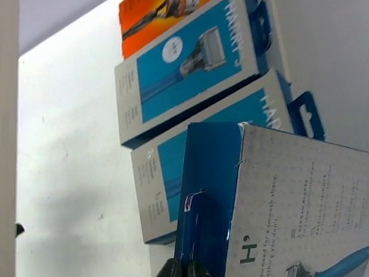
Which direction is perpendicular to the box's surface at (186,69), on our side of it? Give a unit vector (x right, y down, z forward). [-0.59, -0.30, -0.75]
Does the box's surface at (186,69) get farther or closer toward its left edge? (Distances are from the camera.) farther
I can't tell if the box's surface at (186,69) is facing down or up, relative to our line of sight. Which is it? up
